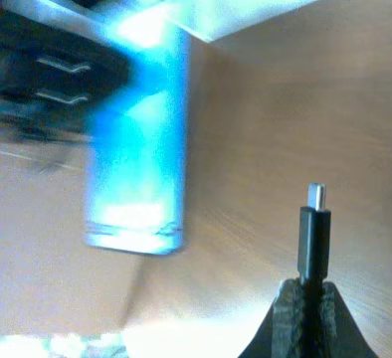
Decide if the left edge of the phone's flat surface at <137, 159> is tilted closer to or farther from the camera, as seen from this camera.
Farther from the camera.
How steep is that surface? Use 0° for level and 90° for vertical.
25°.
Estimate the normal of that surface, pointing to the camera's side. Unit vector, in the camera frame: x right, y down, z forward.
[-0.71, -0.01, -0.70]
